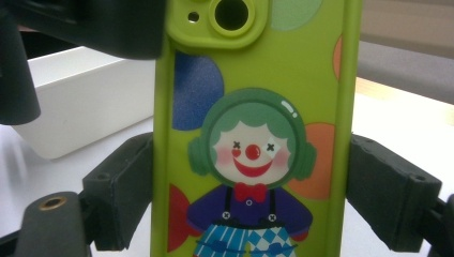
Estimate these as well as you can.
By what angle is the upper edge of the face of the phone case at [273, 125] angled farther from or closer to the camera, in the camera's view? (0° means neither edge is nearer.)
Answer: 5 degrees closer.
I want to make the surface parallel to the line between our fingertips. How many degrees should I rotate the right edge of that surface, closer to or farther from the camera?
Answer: Turn it 2 degrees farther from the camera.
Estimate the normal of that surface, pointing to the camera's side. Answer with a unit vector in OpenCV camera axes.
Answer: [-0.02, 0.10, -0.99]
